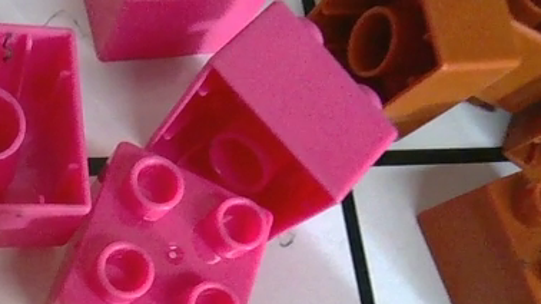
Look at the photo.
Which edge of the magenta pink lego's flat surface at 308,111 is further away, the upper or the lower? The upper edge
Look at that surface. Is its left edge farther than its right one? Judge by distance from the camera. No
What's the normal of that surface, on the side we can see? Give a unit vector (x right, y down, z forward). (0.48, -0.40, -0.78)
